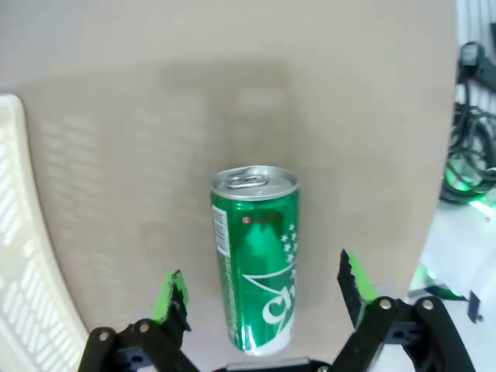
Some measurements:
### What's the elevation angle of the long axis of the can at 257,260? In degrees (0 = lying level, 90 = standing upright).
2°.

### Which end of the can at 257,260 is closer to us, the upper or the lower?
The upper end.

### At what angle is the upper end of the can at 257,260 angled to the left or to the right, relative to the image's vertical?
1° to the left.

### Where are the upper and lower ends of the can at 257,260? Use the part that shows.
255,166 and 257,355

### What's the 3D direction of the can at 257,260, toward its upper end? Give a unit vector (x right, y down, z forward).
x=-0.02, y=-0.95, z=-0.31

